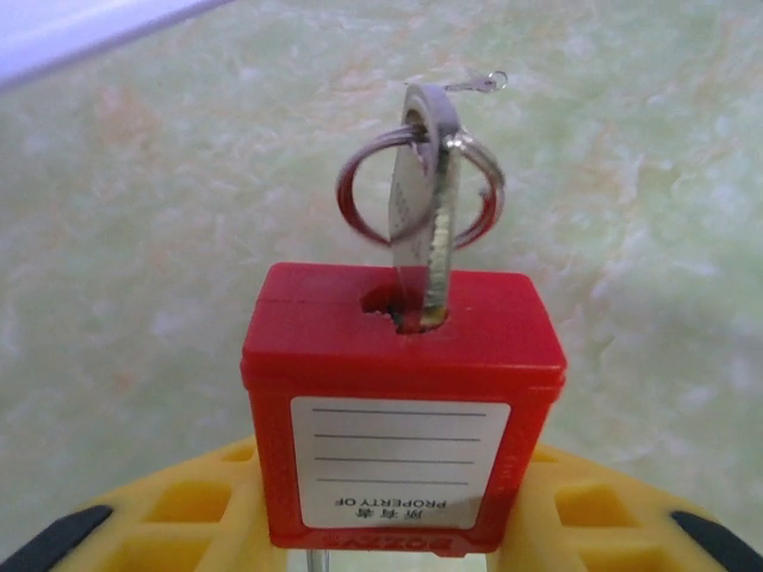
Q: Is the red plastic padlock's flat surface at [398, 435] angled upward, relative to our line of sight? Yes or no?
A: No
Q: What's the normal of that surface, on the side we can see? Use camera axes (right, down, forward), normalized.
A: (-0.02, 0.51, -0.86)
